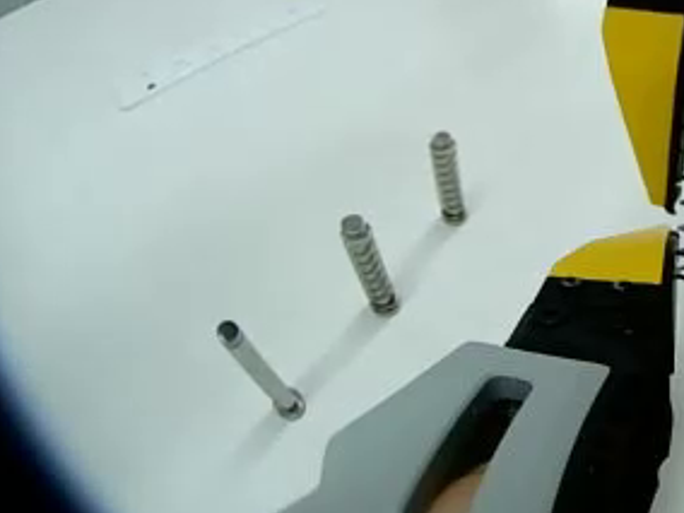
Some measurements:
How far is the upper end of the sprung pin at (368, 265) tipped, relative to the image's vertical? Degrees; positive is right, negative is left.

-23

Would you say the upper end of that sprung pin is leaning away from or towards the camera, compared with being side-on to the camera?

towards

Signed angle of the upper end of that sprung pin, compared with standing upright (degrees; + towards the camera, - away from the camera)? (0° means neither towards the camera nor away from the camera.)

1

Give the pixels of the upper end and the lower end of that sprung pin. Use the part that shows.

(348, 215) and (391, 314)

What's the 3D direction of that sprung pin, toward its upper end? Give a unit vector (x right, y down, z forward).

(-0.27, -0.66, -0.70)

